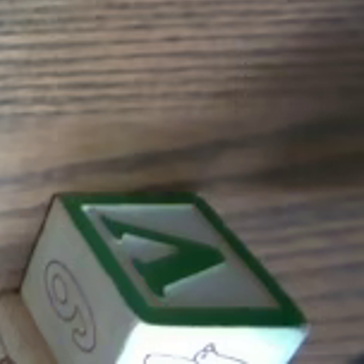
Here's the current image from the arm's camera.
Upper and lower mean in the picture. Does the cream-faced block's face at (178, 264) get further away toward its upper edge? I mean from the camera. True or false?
true

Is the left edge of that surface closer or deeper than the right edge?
closer

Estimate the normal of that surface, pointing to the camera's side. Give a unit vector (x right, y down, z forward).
(0.30, -0.74, -0.61)

